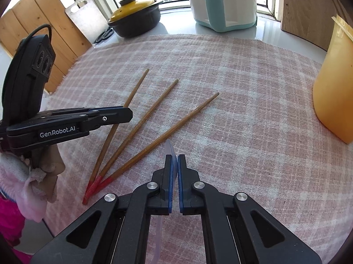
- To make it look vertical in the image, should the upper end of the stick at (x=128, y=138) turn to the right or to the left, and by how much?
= turn it to the left by 38 degrees
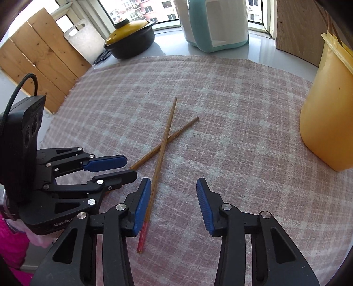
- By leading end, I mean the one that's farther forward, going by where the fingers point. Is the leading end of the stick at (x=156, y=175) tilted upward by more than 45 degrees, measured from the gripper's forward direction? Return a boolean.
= true
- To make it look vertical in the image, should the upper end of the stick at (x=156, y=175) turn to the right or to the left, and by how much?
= turn it to the left by 13 degrees
